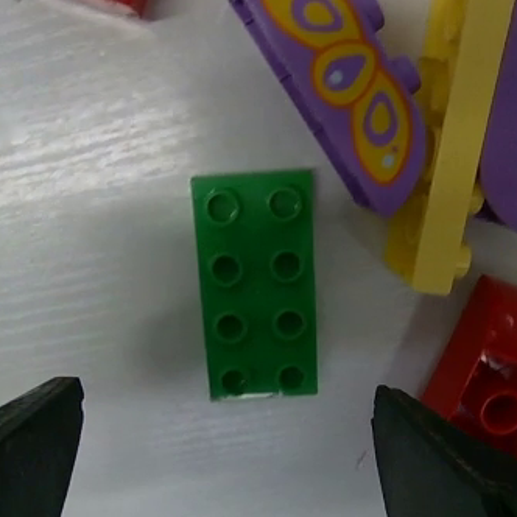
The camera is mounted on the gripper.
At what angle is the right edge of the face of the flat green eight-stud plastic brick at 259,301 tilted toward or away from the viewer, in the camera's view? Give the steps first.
Normal (right, down, forward): (0.05, 0.19, -0.98)
Result: away by 3°
